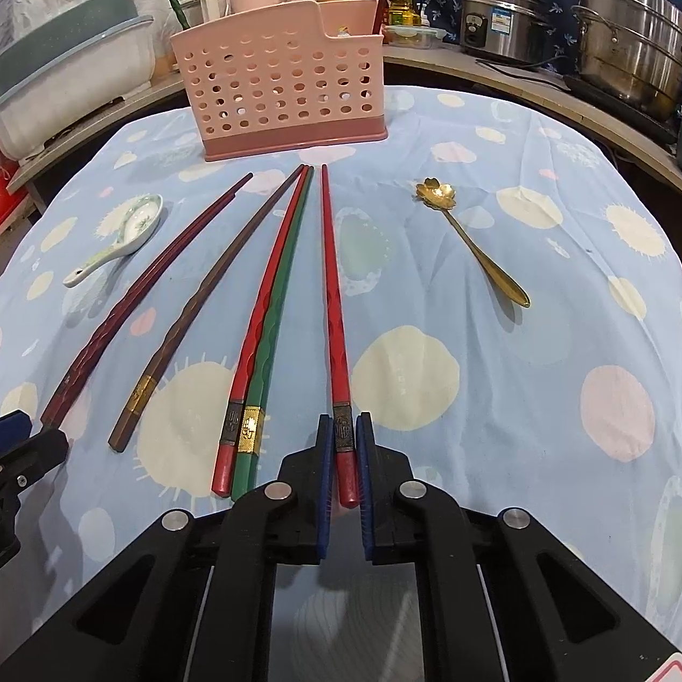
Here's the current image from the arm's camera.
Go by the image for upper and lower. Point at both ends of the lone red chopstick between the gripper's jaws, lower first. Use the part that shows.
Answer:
(350, 508) and (323, 164)
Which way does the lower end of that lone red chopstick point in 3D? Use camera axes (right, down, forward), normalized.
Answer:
[0.07, 0.81, -0.58]
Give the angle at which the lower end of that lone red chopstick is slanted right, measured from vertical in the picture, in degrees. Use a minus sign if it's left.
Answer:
5
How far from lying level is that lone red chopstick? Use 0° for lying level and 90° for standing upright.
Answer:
3°.
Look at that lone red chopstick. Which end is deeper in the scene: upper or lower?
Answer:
Upper.
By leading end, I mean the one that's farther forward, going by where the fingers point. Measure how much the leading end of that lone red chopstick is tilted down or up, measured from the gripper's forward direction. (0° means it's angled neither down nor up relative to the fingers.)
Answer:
Up by 40°.
